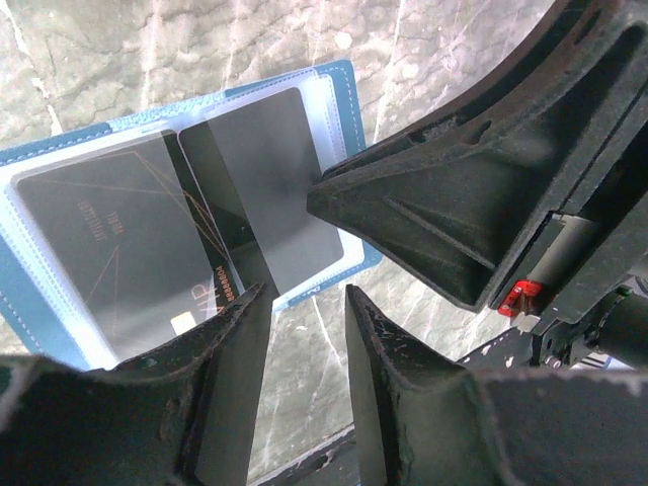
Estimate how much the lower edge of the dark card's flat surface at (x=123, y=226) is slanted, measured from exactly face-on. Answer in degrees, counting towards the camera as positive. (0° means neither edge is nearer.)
-7
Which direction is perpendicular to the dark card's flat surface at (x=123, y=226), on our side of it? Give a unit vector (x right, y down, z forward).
(0.40, 0.15, -0.90)
